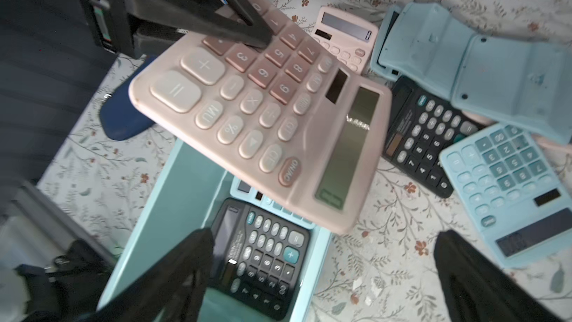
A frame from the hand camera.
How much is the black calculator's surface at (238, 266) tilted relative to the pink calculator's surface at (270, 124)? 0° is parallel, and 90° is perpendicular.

32°

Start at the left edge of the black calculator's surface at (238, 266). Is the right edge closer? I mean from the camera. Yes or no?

yes

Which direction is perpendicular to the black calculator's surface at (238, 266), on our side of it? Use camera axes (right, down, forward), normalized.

(-0.24, -0.07, -0.97)

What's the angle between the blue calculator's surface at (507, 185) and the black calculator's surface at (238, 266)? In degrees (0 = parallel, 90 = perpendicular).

7°

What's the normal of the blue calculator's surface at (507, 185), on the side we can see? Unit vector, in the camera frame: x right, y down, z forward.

(-0.32, 0.01, -0.95)

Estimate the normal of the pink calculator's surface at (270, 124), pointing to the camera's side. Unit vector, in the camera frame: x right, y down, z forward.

(0.30, -0.19, -0.94)

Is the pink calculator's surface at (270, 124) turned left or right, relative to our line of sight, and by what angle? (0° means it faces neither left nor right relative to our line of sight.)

right by 15°

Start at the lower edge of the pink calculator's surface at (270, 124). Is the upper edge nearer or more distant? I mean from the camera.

more distant

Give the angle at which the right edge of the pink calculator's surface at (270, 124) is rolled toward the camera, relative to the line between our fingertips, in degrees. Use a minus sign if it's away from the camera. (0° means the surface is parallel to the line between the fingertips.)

-26

